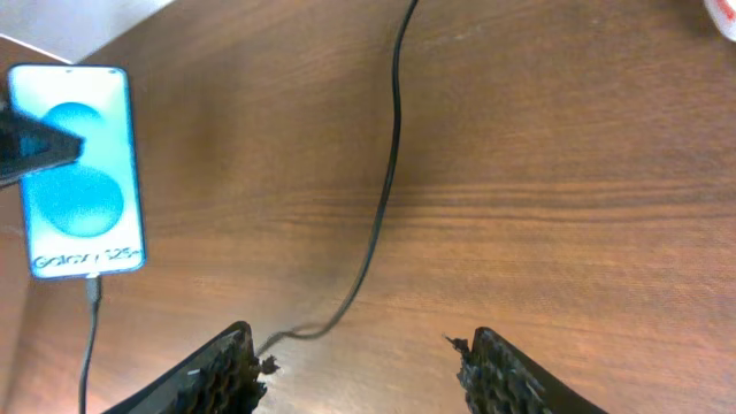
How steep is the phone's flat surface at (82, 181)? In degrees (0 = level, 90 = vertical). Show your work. Normal (right, down, forward): [0.33, 0.01, -0.94]
Up: [-0.54, -0.18, -0.82]
Result: 54 degrees.
